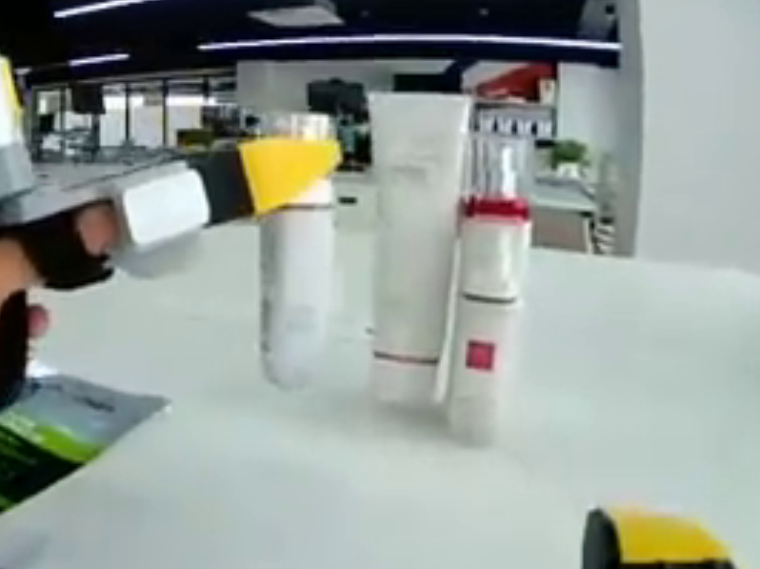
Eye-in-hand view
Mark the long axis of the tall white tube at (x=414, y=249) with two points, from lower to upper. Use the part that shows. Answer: (x=404, y=405) and (x=415, y=93)
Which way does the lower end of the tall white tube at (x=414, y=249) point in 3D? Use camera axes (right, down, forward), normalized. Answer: x=-0.04, y=0.99, z=0.17
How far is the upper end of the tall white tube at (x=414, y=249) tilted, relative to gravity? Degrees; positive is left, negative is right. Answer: 1
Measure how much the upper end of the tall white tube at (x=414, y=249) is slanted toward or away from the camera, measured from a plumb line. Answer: away by 3°
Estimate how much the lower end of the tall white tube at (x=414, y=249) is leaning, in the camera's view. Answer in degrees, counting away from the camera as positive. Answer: 7
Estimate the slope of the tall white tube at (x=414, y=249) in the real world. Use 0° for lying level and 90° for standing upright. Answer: 87°
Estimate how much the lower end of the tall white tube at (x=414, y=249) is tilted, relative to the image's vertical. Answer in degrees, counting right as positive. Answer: -2
